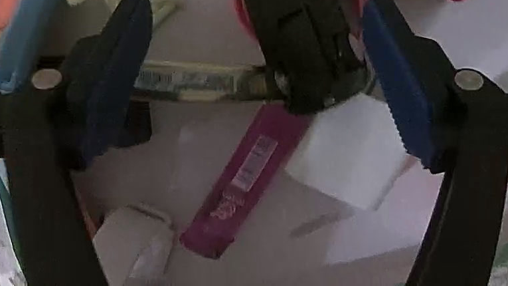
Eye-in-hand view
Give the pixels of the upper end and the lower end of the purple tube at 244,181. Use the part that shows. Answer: 289,105 and 195,253
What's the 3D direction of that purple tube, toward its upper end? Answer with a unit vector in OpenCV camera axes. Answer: x=0.47, y=-0.85, z=-0.23
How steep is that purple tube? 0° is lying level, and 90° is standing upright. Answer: 1°
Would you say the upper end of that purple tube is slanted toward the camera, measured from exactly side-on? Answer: yep
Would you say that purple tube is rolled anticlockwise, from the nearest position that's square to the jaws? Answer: nope
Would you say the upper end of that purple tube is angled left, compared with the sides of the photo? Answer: nope
